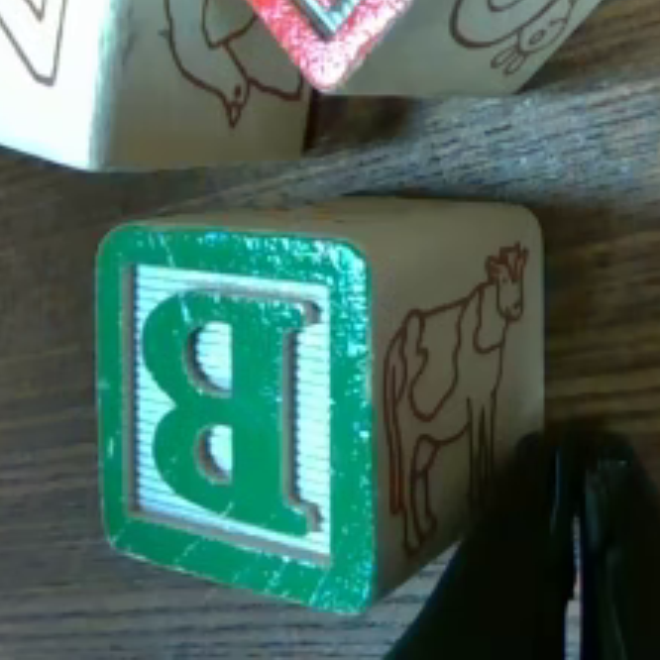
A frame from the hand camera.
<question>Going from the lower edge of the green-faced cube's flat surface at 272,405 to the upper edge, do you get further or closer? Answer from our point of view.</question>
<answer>Closer</answer>
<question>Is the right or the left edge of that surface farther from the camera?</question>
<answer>Left</answer>
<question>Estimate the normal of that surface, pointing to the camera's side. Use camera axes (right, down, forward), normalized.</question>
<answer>(-0.59, 0.21, -0.78)</answer>
